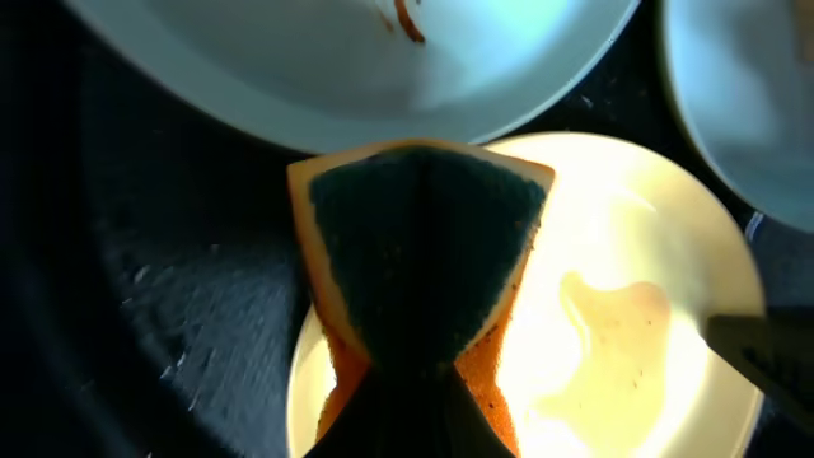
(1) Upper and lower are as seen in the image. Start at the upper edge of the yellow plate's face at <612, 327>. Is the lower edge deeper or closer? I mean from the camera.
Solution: deeper
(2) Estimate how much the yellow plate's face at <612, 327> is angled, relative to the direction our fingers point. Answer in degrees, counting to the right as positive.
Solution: 9
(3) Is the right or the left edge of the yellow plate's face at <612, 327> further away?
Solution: the right edge
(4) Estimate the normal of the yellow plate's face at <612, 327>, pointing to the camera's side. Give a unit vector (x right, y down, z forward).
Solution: x=0.14, y=0.14, z=-0.98
